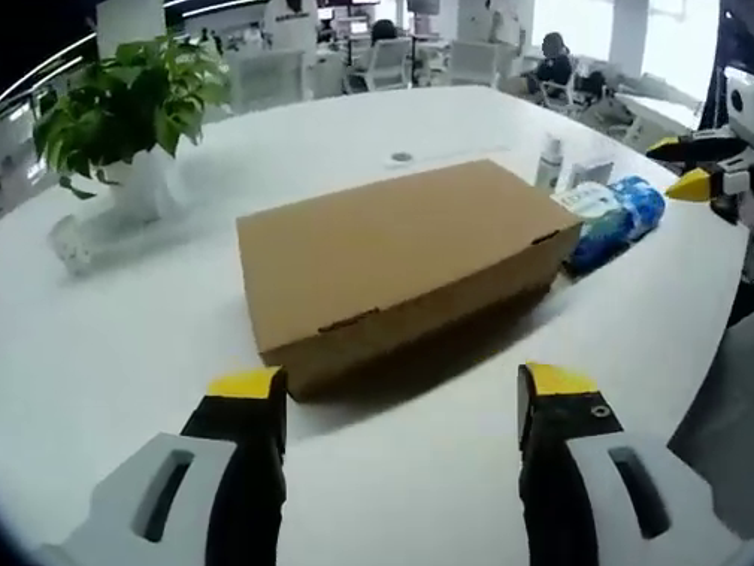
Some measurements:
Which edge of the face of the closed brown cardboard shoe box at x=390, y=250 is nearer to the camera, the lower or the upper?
lower
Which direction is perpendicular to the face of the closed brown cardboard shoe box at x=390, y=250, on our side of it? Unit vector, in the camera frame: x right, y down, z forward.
[-0.04, -0.68, -0.73]
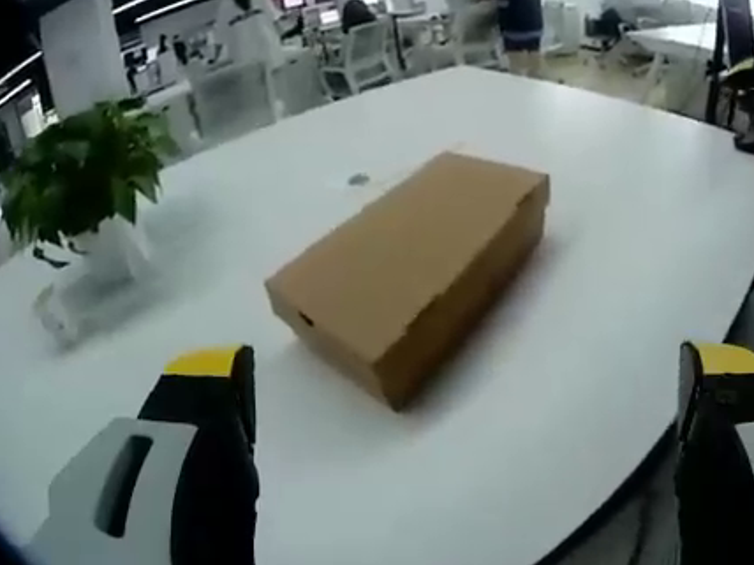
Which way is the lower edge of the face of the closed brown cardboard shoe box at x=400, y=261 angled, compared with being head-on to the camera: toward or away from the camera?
toward
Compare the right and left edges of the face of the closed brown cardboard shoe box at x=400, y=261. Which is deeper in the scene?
left
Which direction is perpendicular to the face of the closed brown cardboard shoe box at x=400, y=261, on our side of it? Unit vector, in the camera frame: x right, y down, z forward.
[-0.22, -0.70, -0.68]
